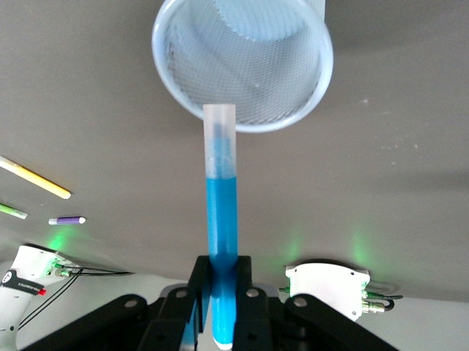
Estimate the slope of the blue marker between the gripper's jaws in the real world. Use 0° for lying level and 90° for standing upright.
48°

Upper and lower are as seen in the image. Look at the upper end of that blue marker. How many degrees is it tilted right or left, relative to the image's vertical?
Left by 1°

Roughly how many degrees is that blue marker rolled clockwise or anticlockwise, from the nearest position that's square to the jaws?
0°

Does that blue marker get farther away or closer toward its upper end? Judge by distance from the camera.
Closer

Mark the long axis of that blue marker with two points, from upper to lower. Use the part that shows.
x=219, y=104 and x=224, y=349

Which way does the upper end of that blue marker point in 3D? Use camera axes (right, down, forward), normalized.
(-0.01, -0.99, -0.13)

